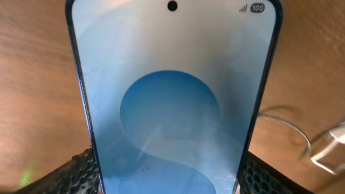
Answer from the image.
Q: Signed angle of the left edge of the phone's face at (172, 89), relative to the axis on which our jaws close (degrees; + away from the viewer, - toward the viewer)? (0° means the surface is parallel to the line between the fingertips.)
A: 2
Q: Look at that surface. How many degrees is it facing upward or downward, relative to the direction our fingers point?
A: up by 4°
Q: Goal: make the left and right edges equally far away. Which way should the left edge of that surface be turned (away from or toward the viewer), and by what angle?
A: turn it toward the viewer by 2°
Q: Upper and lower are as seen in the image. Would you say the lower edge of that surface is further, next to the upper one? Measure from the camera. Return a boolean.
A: true
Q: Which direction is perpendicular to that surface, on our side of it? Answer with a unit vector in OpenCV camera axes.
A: x=-0.03, y=0.37, z=-0.93
